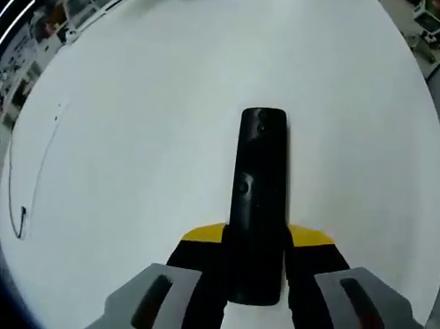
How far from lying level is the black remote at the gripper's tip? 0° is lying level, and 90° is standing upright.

1 degree

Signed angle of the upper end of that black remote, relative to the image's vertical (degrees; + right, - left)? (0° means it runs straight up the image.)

4

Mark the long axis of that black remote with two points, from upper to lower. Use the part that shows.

(x=264, y=108) and (x=252, y=305)

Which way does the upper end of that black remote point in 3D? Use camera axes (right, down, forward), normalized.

[0.14, -0.95, 0.29]

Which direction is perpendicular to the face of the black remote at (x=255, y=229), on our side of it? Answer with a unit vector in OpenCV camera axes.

[-0.19, -0.33, -0.93]

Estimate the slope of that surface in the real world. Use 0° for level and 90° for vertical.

2 degrees

